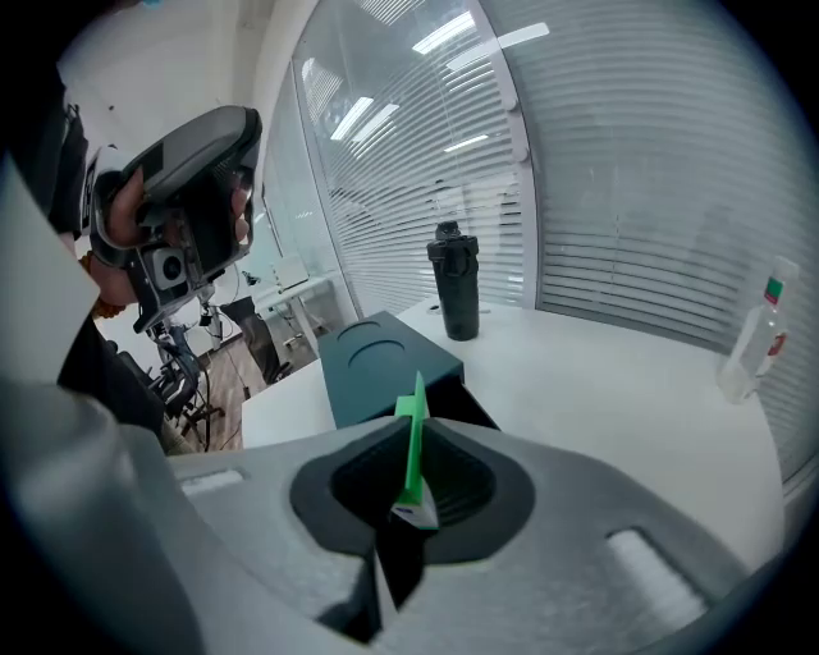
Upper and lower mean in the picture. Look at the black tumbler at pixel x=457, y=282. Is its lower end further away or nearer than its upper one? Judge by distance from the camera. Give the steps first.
Ends: lower x=464, y=341; upper x=447, y=221
Axis, upper to lower (right, down, forward): (0.24, 0.83, 0.50)
Result: Further away
